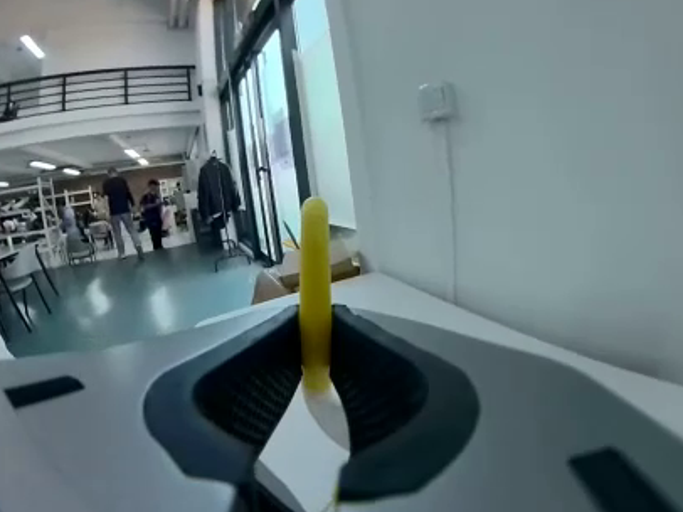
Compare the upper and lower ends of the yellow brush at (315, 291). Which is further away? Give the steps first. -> Ends: lower (316, 393); upper (314, 197)
Axis, upper to lower (right, down, forward): x=0.01, y=0.99, z=0.11
Result: the lower end
